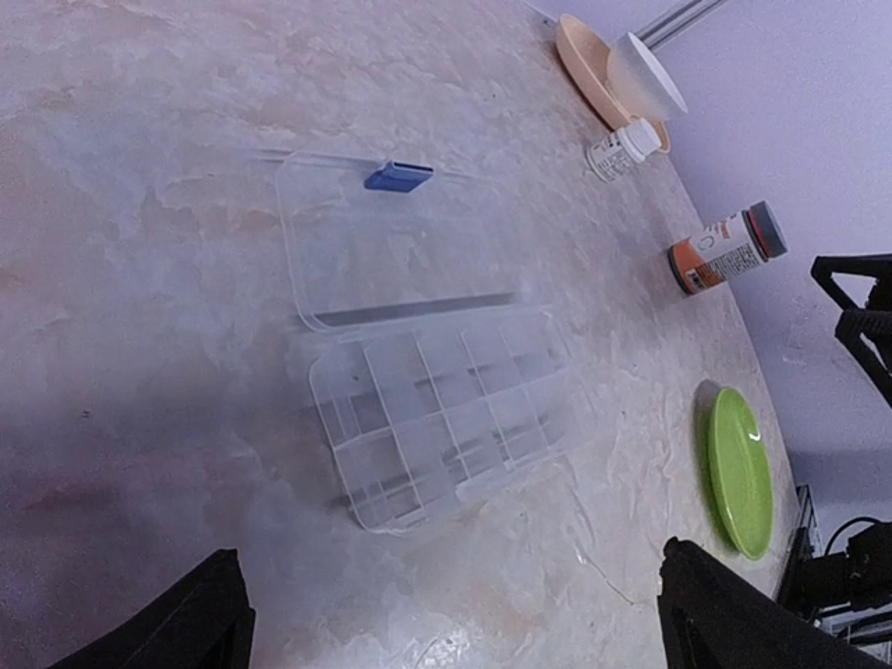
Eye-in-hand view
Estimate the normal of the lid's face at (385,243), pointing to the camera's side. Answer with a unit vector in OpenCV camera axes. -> x=0.63, y=-0.35, z=-0.69
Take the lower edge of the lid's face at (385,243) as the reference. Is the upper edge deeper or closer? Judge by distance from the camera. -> deeper
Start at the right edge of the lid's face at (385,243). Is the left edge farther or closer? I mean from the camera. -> closer
